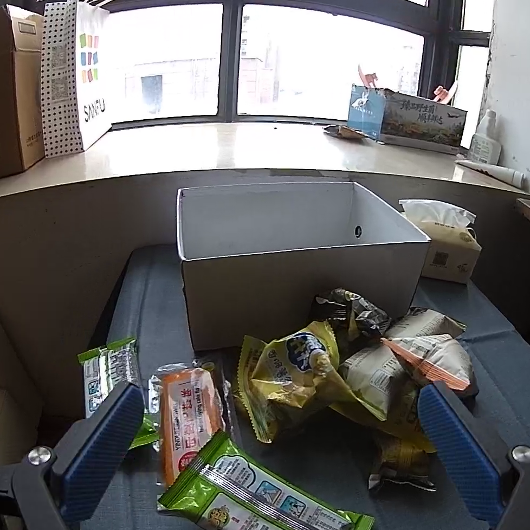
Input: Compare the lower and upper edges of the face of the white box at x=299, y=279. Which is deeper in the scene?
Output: Lower.
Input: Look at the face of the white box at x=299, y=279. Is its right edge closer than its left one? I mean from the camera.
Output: No.
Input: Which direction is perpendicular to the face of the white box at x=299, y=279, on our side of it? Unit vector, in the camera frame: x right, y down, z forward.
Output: (0.25, 0.52, -0.82)
